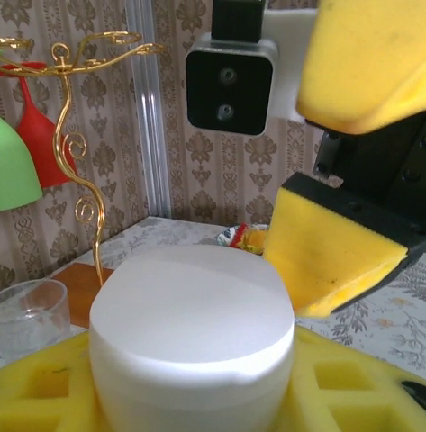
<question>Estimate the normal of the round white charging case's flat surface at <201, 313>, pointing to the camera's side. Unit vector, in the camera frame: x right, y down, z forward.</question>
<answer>(0.05, -0.94, -0.32)</answer>
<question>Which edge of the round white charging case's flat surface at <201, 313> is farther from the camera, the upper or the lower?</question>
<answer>Upper.</answer>
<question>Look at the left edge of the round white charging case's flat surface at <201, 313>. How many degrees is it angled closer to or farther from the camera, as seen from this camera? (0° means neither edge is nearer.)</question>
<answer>Closer by 5 degrees.</answer>
